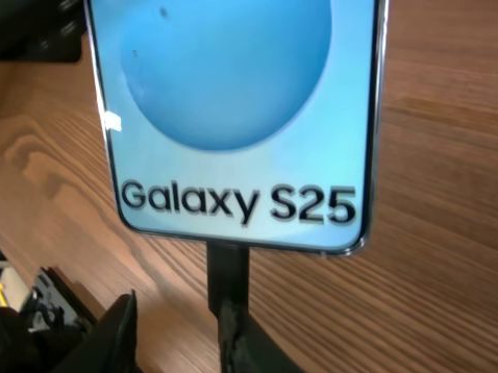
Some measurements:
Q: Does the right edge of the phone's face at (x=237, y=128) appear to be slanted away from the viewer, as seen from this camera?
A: Nope
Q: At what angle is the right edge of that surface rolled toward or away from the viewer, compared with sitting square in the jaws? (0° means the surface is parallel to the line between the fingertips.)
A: Toward the viewer by 26 deg
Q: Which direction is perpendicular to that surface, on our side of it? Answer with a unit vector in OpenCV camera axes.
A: [-0.25, 0.25, -0.93]
